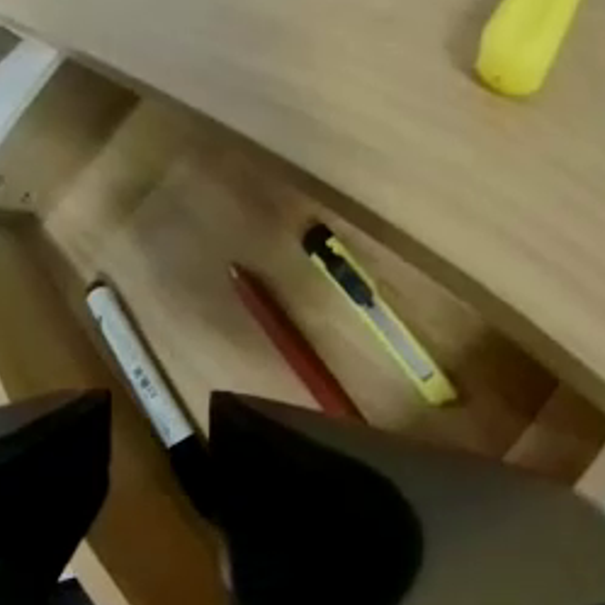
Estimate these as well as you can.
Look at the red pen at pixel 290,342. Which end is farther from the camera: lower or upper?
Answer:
upper
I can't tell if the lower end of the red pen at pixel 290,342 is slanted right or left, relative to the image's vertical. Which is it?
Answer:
right
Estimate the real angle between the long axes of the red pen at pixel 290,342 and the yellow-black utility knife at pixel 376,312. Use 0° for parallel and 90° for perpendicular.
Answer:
7 deg
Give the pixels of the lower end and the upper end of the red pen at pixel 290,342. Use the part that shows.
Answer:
353,426 and 231,264
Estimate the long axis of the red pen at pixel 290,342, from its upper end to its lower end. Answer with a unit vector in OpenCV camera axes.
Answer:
(0.62, 0.76, -0.22)
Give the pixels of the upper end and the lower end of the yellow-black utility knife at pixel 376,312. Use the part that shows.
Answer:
307,229 and 448,404
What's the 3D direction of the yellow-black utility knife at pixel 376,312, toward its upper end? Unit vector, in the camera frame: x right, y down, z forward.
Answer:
(-0.61, -0.79, 0.09)
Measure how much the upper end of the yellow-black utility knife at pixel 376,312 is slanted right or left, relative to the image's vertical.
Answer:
left by 39 deg
